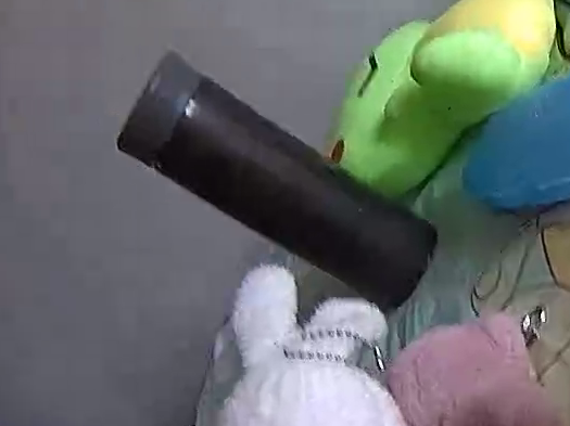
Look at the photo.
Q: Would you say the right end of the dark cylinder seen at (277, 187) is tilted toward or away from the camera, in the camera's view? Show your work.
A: Ends: right (421, 276); left (140, 94)
Axis, left to right (right, down, forward): x=0.85, y=0.50, z=0.16
Result: Away
